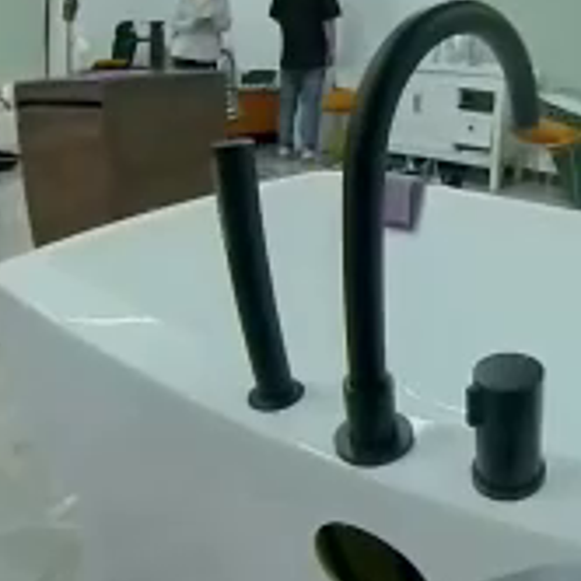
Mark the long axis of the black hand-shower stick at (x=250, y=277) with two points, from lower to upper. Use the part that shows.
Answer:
(x=280, y=409) and (x=233, y=141)
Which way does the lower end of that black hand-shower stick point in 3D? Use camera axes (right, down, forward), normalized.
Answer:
x=0.15, y=0.90, z=0.40
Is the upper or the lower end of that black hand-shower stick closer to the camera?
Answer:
The upper end.
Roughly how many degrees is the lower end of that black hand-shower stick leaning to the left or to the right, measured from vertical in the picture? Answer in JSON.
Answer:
{"direction": "right", "degrees": 10}
